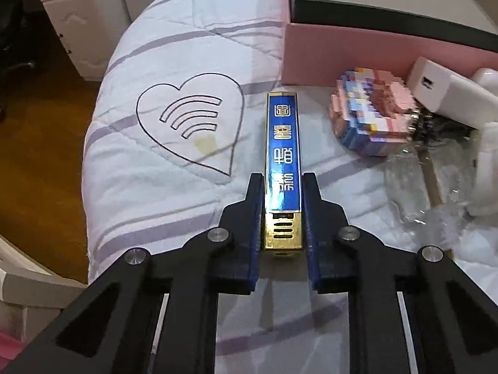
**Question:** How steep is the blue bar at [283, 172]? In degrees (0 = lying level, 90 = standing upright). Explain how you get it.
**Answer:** Ends: upper [281, 91]; lower [285, 253]
Axis, lower to upper (right, down, forward): (0.05, -0.91, 0.41)
Up: (-0.03, -0.35, -0.94)
Result: 4°.

